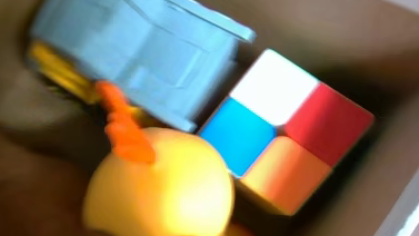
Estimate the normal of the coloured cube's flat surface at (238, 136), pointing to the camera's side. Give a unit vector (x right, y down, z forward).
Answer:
x=0.11, y=-0.21, z=-0.97
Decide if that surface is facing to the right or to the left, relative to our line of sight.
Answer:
To the right
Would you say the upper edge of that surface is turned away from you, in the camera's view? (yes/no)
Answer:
Yes
